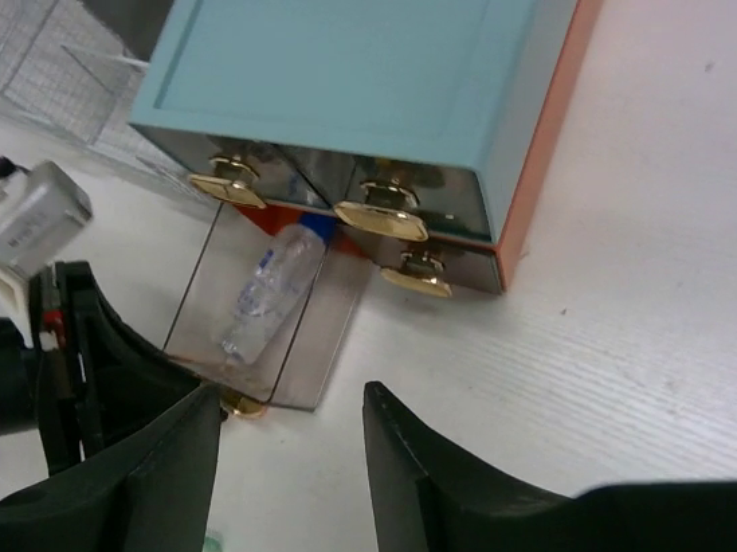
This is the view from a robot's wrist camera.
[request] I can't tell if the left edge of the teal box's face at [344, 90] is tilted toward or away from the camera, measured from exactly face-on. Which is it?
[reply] away from the camera
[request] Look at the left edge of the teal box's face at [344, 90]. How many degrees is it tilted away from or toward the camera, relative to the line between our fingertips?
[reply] away from the camera by 23 degrees
